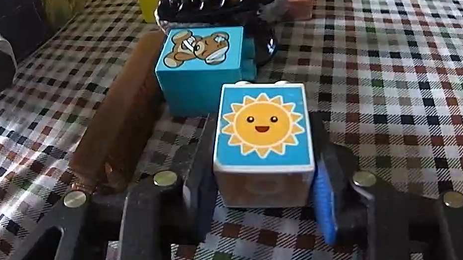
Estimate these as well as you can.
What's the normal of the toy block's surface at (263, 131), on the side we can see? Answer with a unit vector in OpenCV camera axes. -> (-0.10, -0.56, -0.82)
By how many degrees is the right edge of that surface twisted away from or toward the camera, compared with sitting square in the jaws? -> Toward by 2°.
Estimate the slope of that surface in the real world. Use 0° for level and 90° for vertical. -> 4°.
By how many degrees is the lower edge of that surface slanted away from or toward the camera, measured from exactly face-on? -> Toward by 34°.
